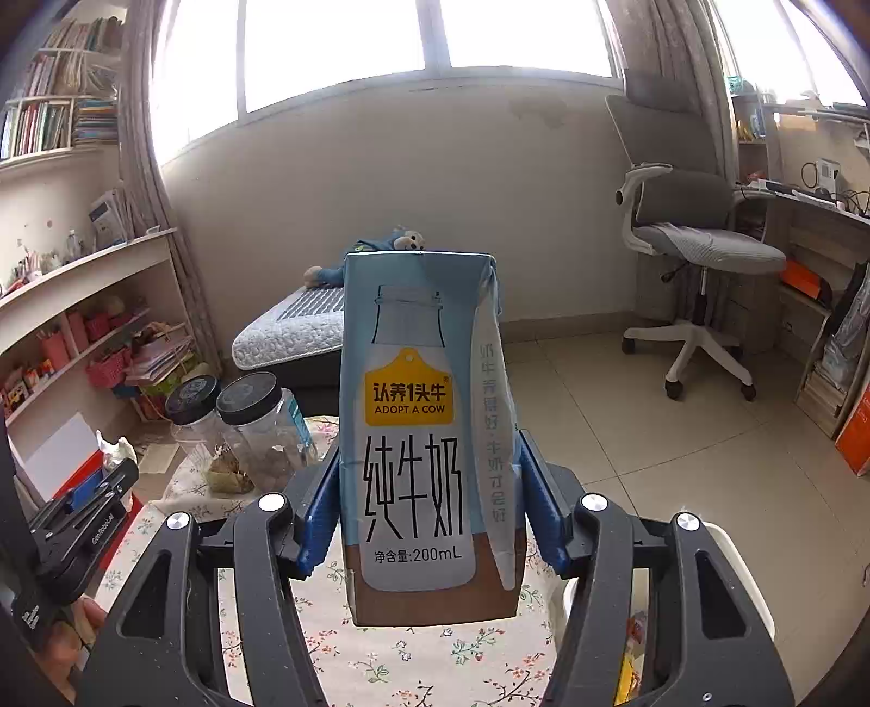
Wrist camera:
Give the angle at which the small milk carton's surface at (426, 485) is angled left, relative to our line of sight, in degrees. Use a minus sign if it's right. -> -4
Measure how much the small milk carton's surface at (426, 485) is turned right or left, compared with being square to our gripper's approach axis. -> 6° right.
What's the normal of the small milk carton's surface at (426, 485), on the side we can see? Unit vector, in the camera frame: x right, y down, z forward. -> x=0.10, y=-0.32, z=-0.94
